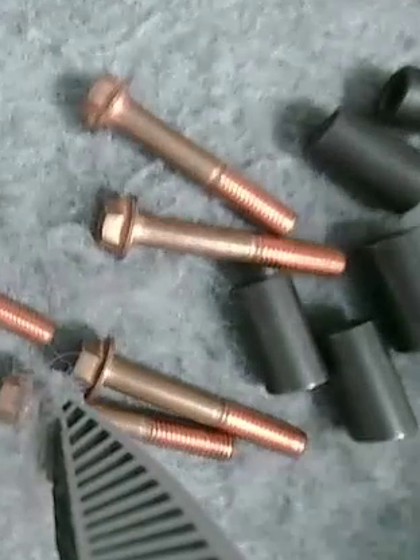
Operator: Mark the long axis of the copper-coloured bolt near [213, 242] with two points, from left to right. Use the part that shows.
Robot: [97, 221] and [345, 265]
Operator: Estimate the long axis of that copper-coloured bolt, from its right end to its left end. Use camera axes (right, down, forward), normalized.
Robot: x=-0.93, y=-0.19, z=-0.30
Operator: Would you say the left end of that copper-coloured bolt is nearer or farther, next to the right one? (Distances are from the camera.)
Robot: nearer
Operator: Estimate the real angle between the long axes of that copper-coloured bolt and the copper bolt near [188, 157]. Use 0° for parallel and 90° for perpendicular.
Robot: 24 deg
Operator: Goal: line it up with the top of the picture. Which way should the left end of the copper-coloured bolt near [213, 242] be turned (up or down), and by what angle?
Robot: turn it 10 deg down
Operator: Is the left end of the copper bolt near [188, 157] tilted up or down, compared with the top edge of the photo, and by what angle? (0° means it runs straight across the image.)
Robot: 34 deg up
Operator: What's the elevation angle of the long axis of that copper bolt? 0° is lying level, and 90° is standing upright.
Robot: 3 deg
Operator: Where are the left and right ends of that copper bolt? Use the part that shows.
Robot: [89, 90] and [292, 228]
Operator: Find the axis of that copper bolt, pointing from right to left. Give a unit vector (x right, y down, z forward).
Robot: x=-0.79, y=-0.57, z=-0.23
